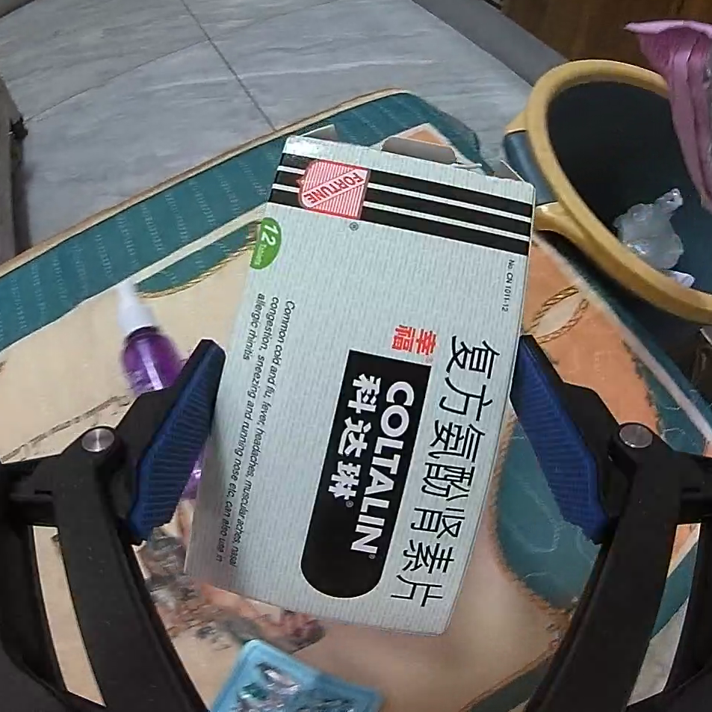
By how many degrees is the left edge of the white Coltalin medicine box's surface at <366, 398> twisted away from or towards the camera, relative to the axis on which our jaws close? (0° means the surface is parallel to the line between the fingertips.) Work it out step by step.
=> Normal (right, down, forward): x=-0.02, y=-0.03, z=-1.00
Line between the fingertips: x=1.00, y=0.00, z=0.00
Result: away by 1°
